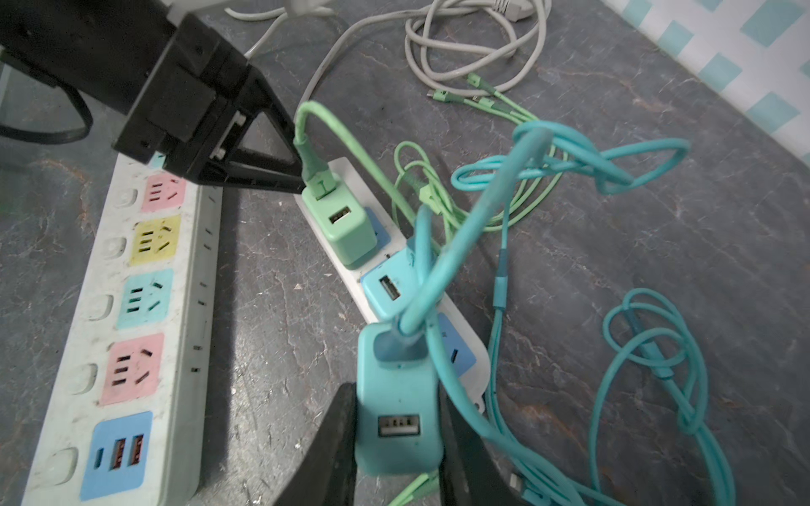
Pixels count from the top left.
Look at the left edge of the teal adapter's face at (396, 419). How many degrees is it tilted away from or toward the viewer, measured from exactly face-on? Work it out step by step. Normal (right, down, forward): (0.02, -0.30, -0.95)
Result: 0°
